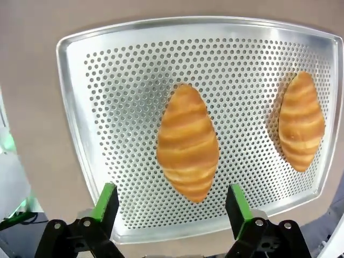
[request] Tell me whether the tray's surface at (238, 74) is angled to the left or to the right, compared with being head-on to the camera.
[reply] Right
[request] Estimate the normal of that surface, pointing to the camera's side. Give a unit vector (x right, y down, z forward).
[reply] [0.10, 0.32, -0.94]
